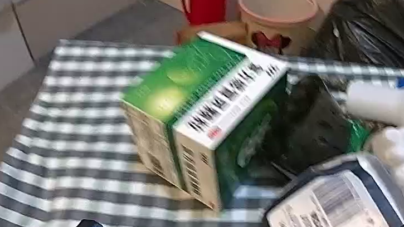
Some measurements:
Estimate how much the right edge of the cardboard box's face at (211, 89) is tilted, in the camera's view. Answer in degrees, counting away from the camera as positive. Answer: -4
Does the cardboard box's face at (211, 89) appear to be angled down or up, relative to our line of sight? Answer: up
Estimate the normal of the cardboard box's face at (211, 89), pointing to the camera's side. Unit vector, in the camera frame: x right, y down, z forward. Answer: x=-0.07, y=-0.68, z=-0.73
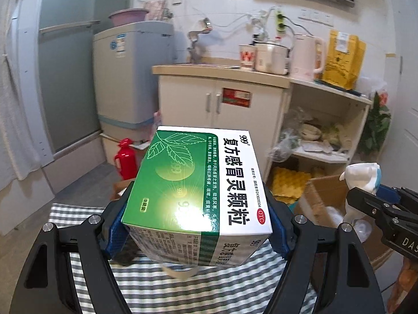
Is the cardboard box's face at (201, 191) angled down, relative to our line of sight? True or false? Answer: false
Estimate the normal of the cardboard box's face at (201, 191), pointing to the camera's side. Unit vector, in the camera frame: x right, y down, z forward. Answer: x=0.06, y=-0.72, z=-0.69
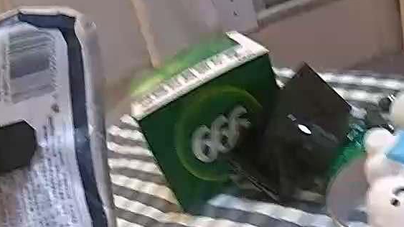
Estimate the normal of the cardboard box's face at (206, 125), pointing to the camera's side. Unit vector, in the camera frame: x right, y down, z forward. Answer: x=0.20, y=0.29, z=-0.94
